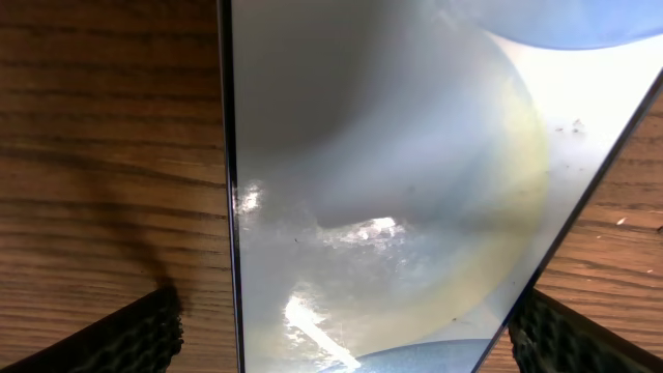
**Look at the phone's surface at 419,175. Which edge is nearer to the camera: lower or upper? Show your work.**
Normal (right, down, forward): x=0.02, y=0.53, z=-0.85
Result: The upper edge.

